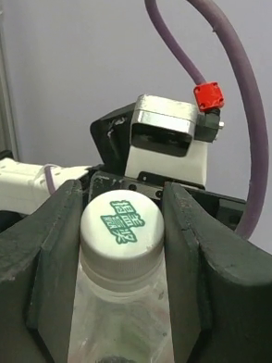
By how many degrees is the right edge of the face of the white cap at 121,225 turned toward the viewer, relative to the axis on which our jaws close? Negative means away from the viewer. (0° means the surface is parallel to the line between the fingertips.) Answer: -2
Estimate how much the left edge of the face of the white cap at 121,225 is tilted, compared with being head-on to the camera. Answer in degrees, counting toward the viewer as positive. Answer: 2
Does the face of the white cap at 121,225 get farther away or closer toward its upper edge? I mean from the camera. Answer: Farther away
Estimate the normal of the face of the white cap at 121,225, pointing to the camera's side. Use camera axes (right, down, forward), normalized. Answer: x=0.06, y=-0.63, z=-0.78
